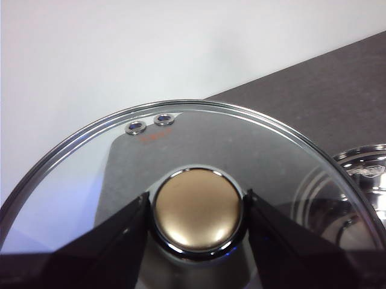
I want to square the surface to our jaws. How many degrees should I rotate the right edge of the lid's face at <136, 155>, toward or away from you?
turn it toward me by 2 degrees
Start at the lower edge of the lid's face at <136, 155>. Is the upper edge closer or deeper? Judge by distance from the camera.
deeper
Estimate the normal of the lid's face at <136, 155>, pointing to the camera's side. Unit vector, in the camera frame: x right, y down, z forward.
(0.01, -0.52, -0.85)
